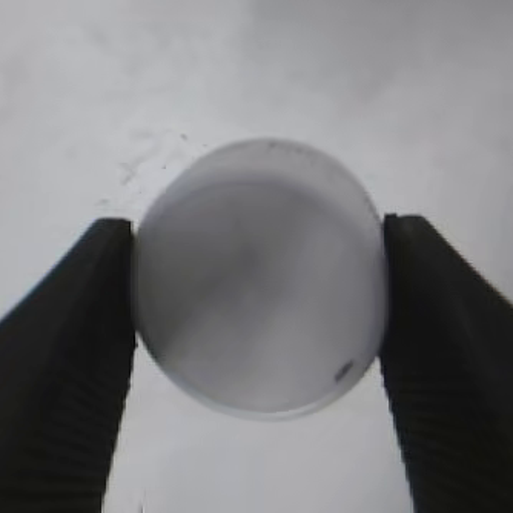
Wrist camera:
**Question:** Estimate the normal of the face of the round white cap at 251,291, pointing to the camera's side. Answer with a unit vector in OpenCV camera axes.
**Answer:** x=-0.15, y=0.25, z=-0.96

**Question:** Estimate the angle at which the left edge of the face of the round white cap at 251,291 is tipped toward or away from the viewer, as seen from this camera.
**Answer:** Away by 9°

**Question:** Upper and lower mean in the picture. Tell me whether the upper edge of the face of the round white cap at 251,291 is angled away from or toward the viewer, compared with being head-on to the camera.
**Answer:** Toward

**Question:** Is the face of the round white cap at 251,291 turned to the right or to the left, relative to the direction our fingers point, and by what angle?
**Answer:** Left by 10°

